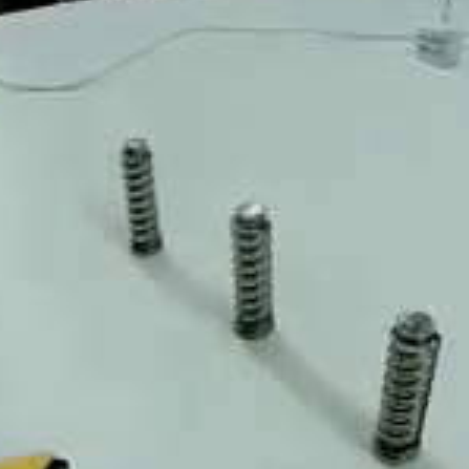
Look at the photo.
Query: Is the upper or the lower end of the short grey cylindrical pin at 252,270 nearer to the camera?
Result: Upper
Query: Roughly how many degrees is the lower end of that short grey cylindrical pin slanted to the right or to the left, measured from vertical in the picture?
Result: Right by 3 degrees
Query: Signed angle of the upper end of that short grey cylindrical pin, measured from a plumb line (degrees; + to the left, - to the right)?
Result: 1
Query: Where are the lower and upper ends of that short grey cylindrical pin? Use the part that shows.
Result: 255,338 and 249,202
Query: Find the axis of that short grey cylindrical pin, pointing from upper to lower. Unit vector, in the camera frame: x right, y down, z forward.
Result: [0.05, 0.85, 0.53]
